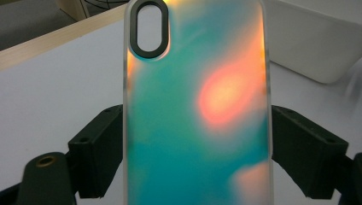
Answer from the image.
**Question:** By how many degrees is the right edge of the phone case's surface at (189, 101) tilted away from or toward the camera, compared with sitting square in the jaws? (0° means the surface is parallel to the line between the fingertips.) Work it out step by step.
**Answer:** Normal (right, down, forward): x=0.01, y=-0.06, z=-1.00
Line between the fingertips: x=1.00, y=0.00, z=0.00
Result: 1 deg away.

